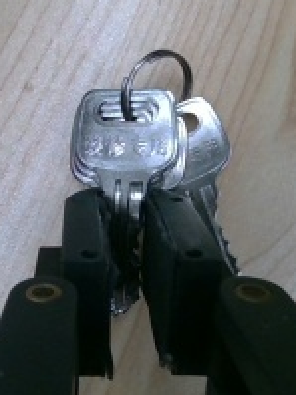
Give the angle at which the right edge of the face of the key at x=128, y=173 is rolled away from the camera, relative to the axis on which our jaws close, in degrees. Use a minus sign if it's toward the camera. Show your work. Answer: Normal (right, down, forward): [0.04, 0.03, -1.00]
Line between the fingertips: [0.99, 0.00, 0.16]
Result: -7
